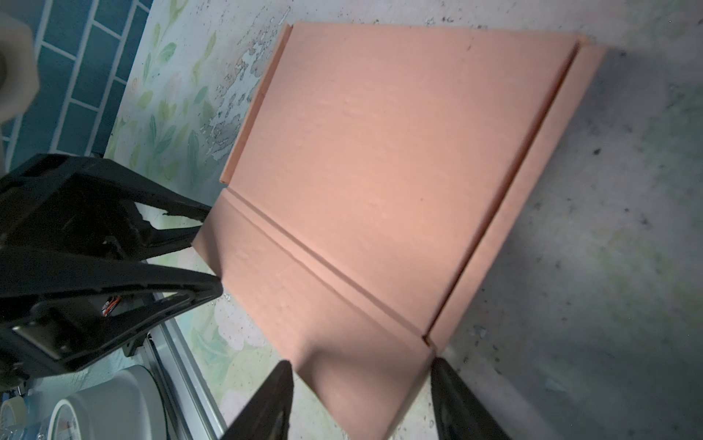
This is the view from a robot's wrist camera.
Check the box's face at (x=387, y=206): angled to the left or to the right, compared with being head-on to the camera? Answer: Left.
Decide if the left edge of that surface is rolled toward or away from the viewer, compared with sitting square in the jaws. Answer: Away.
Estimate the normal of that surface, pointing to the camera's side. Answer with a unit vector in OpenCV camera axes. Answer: x=-0.50, y=-0.20, z=-0.84
